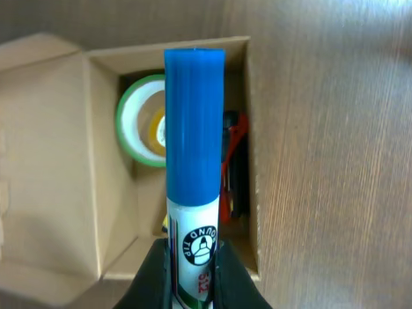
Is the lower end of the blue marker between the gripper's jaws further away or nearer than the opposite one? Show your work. Ends: lower 191,307; upper 196,49
Axis, upper to lower (right, down, forward): [-0.03, 0.97, 0.23]
Result: further away
